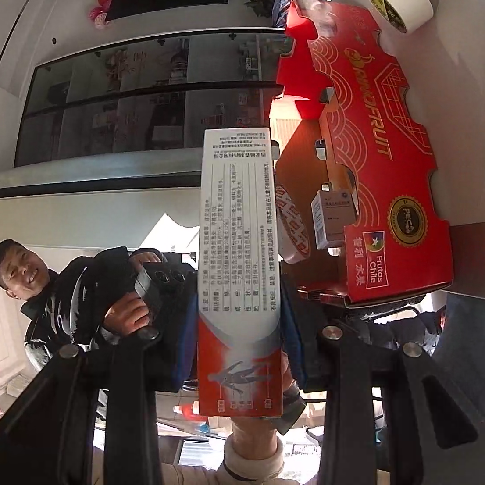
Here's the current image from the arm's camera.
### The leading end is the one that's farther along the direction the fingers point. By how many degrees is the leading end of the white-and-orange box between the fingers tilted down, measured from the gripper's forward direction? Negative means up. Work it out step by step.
Ends: upper [236, 128]; lower [237, 418]
Axis, lower to upper (right, down, forward): x=-0.01, y=-0.96, z=0.26
Fingers: x=-0.01, y=-0.37, z=0.93
Result: -53

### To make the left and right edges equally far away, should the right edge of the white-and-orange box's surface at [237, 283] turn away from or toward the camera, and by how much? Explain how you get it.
Normal (right, down, forward): x=-0.03, y=-0.26, z=-0.96
Result: Turn it 3 deg away from the camera.

